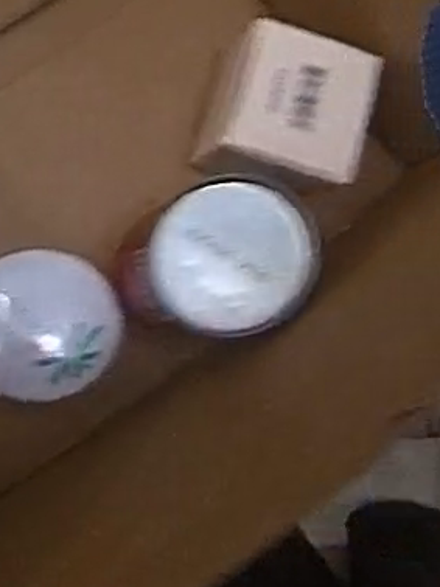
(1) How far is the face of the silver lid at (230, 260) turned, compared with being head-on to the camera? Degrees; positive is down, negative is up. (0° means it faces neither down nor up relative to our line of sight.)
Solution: -8
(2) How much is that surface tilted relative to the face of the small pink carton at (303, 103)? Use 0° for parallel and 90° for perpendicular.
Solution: 1 deg
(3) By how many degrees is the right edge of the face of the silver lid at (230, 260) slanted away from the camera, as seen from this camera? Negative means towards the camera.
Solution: 13
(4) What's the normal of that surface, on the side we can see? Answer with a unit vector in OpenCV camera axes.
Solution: x=0.22, y=-0.10, z=-0.97
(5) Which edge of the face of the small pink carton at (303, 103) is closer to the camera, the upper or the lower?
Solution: The lower edge
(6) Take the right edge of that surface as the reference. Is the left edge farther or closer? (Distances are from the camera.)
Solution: Closer
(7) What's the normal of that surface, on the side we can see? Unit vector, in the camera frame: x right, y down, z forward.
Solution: x=0.22, y=-0.09, z=-0.97
